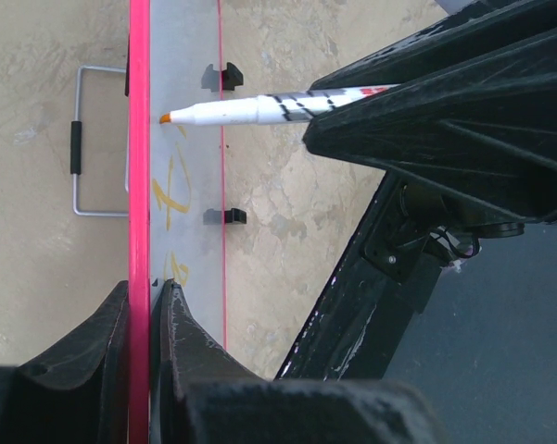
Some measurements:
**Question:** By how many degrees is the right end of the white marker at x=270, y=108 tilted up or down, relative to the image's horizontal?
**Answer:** 7 degrees up

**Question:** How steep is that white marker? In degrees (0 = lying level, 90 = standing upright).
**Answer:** 29 degrees

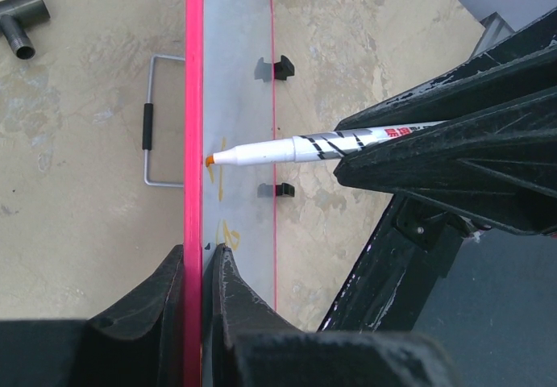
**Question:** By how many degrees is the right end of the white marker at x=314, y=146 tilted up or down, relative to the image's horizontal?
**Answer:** 9 degrees up

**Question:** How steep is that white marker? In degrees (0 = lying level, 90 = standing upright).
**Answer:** 24 degrees

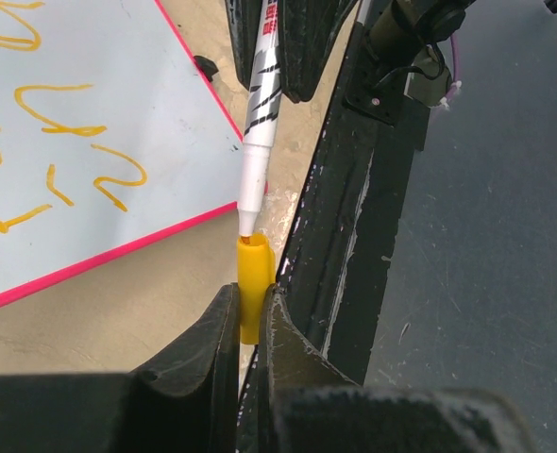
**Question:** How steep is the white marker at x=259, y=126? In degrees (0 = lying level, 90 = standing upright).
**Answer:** 30 degrees

